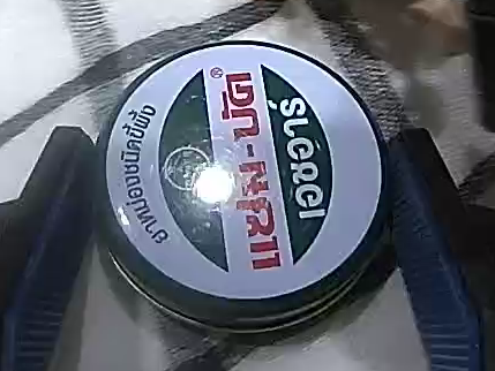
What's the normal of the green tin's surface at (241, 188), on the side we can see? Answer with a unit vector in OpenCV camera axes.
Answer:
x=0.05, y=-0.31, z=-0.95
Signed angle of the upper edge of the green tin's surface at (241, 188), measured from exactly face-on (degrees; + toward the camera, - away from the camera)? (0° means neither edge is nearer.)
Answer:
-18
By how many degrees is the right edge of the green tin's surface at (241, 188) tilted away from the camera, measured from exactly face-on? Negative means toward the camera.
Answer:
3
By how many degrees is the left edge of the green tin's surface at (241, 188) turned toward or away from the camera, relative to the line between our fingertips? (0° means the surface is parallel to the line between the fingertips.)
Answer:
1° toward
